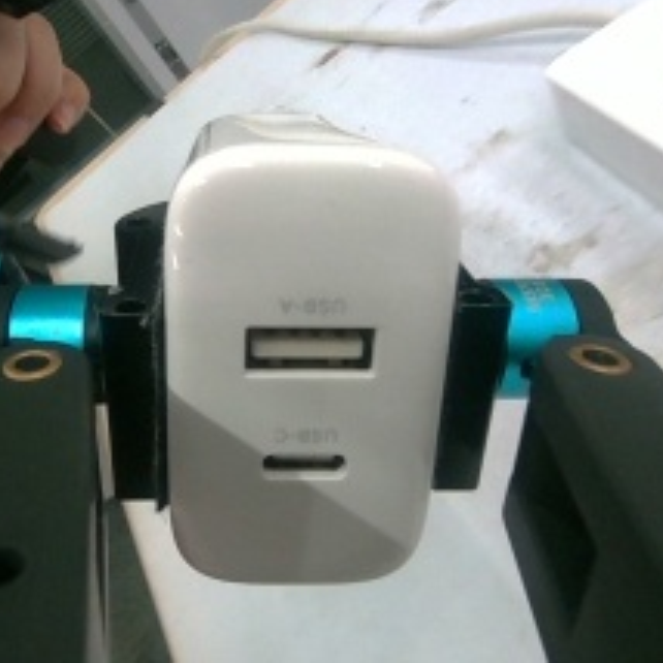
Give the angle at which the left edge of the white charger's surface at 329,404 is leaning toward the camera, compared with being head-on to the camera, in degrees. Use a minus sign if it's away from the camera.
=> 9
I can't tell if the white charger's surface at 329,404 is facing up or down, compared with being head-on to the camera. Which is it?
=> down
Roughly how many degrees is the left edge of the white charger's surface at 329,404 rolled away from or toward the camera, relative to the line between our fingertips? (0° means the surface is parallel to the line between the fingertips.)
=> 1 deg away from the camera
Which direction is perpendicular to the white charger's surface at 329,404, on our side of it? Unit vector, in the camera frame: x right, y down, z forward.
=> x=0.14, y=0.36, z=-0.92
